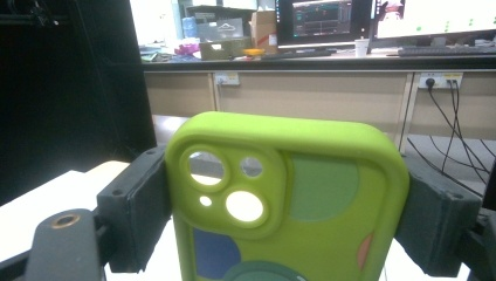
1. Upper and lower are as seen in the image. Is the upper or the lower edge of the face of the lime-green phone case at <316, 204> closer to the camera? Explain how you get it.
Normal (right, down, forward): x=-0.15, y=0.28, z=-0.95
Result: Upper.
